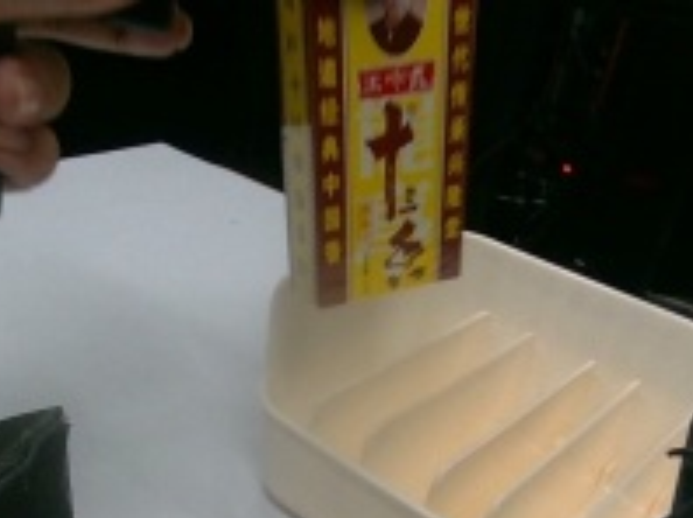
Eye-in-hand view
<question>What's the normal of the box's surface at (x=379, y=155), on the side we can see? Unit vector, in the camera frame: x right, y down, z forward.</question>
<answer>[0.51, 0.30, -0.81]</answer>
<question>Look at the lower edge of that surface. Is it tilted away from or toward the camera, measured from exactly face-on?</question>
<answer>Away from the camera</answer>
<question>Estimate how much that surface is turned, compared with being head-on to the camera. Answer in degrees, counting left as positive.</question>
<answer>-34</answer>
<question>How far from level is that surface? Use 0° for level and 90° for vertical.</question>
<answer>84°</answer>
